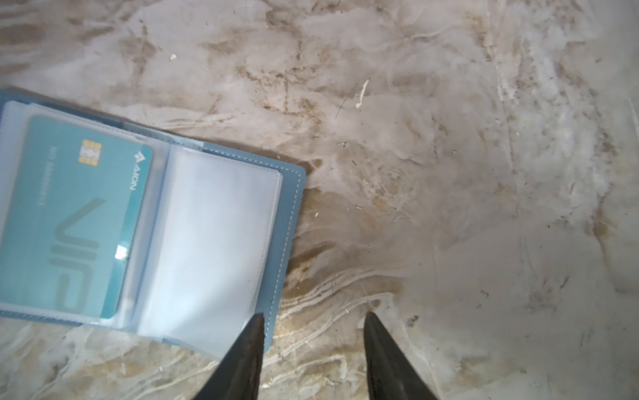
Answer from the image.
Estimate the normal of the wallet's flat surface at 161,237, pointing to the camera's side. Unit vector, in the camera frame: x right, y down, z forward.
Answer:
x=0.15, y=0.04, z=-0.99
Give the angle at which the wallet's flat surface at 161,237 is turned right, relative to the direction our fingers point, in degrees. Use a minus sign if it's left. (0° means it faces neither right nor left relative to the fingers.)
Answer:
7
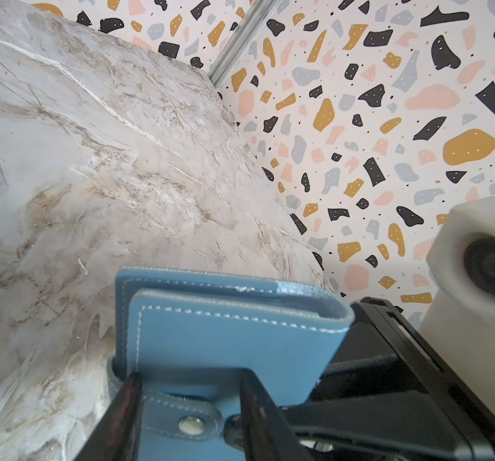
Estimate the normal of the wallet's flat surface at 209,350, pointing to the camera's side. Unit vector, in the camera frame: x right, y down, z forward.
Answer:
x=0.20, y=0.45, z=-0.87
